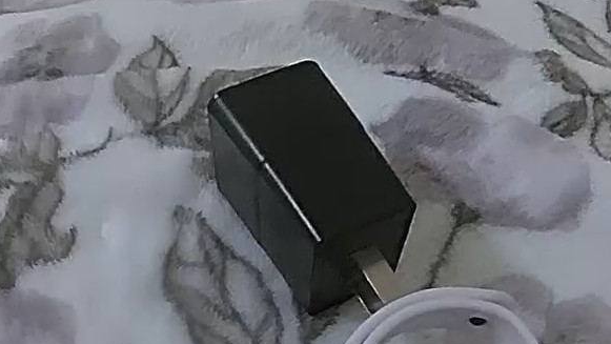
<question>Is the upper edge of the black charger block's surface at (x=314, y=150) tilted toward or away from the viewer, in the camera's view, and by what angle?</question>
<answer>38° away</answer>
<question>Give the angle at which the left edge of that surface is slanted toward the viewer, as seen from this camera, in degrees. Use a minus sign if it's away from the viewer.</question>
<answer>5</answer>
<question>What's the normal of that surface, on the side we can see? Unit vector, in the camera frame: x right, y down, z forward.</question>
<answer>(0.05, -0.59, -0.81)</answer>
